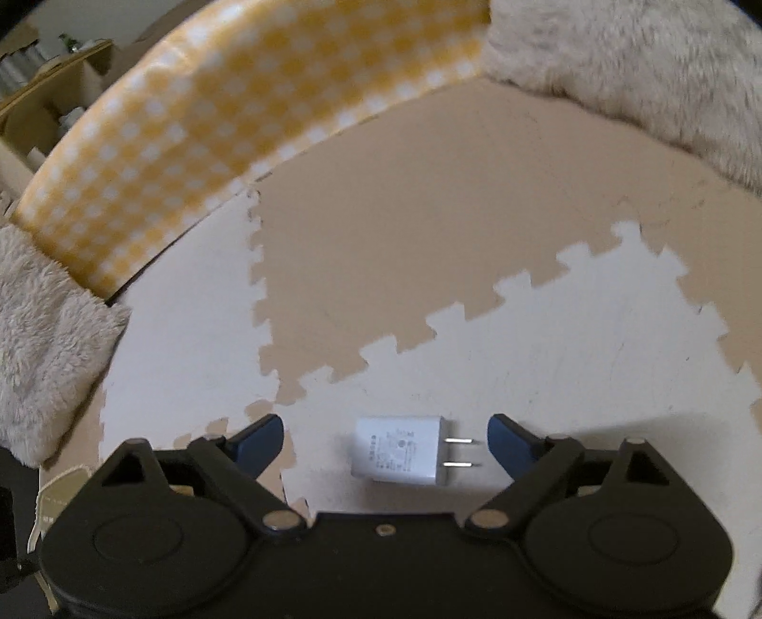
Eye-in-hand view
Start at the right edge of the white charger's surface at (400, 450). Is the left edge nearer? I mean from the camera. No
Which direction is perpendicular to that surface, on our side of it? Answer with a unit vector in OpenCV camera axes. (-0.40, -0.46, -0.79)
